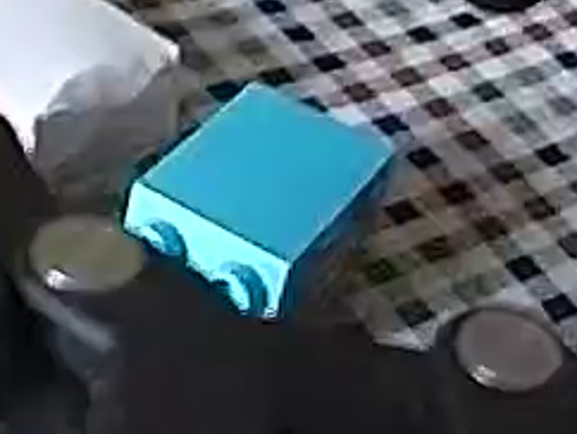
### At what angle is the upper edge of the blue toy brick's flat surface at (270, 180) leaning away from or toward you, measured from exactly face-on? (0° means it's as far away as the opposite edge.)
50° away from me

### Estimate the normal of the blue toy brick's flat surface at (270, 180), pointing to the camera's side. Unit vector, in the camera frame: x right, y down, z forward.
(0.22, -0.74, -0.64)

